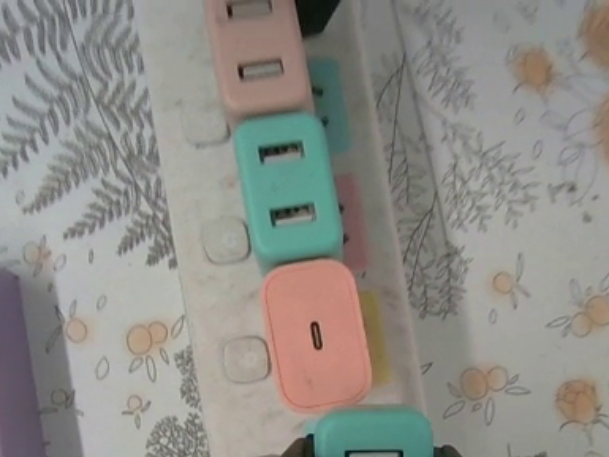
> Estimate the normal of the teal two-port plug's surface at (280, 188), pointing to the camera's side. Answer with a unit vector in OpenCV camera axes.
x=-0.01, y=-0.27, z=-0.96
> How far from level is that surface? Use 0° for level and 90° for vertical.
2°
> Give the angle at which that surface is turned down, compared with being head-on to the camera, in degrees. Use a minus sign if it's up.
-19
